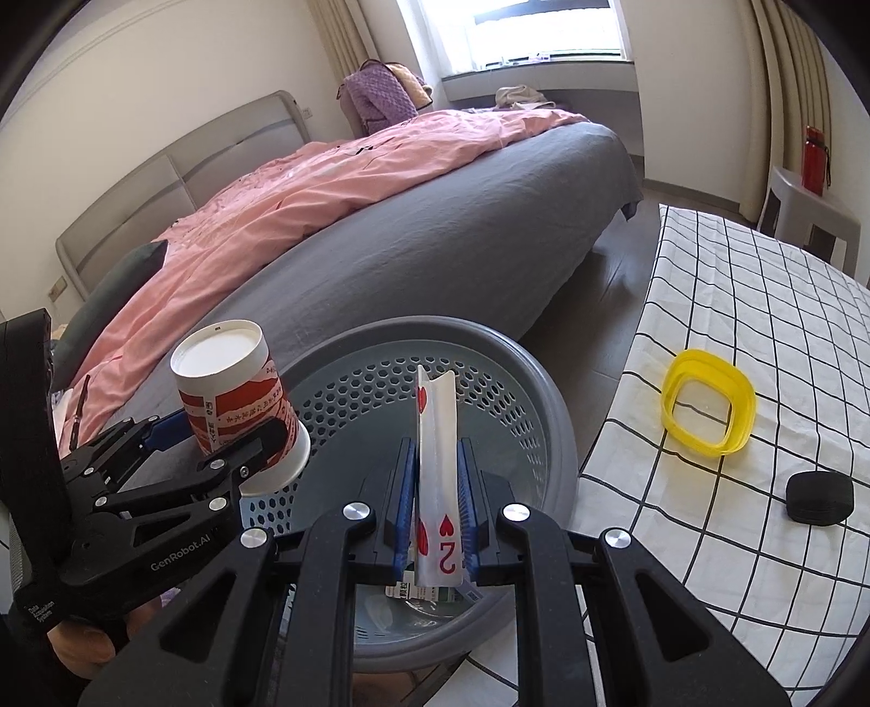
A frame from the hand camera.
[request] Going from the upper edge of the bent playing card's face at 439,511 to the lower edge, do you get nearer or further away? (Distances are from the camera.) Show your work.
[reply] Normal (right, down, forward): x=0.15, y=-0.69, z=-0.71
Result: Nearer.
